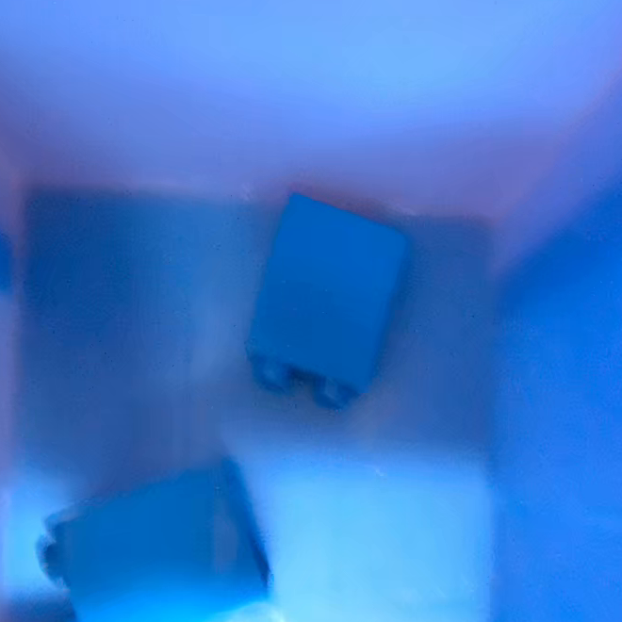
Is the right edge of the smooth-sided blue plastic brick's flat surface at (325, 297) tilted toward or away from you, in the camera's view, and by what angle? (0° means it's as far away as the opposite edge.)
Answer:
Away from me by 4°
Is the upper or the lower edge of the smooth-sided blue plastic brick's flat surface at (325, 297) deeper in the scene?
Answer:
The upper edge
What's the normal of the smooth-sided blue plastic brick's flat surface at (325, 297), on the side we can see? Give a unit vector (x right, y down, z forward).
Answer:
[0.04, -0.20, -0.98]
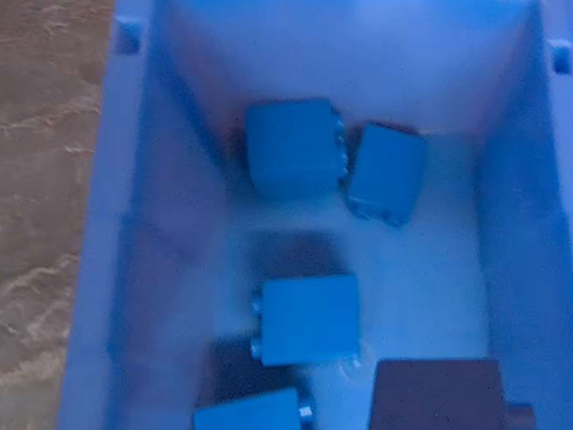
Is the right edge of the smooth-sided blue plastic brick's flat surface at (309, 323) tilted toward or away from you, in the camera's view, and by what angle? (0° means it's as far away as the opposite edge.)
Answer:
Toward me by 5°
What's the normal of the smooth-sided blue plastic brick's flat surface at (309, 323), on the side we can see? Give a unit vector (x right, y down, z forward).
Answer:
[-0.12, -0.23, -0.96]
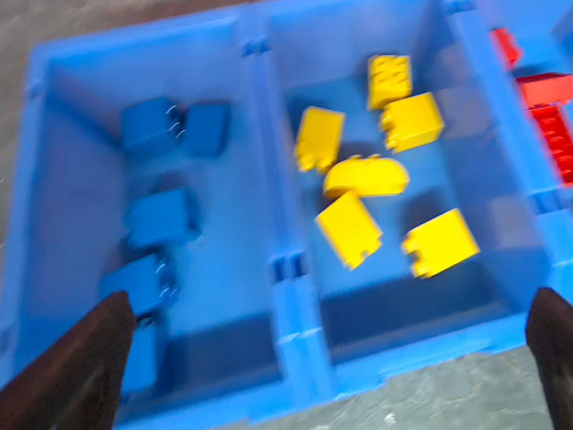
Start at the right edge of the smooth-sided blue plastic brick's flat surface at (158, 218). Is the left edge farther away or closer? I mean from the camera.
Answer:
Farther away
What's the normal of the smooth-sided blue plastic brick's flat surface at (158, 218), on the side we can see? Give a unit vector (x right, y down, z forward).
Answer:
[-0.11, -0.16, -0.98]
